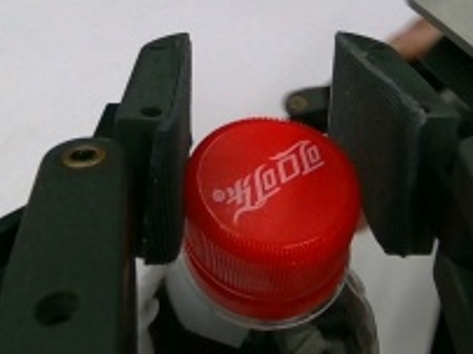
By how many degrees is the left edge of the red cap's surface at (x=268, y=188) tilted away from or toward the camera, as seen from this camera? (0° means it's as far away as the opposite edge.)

Toward by 7°.

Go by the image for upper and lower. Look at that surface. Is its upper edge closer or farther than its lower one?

Farther.

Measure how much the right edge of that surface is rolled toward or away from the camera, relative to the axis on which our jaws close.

Away by 2°.

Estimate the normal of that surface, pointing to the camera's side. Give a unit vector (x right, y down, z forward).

x=0.05, y=-0.62, z=-0.78

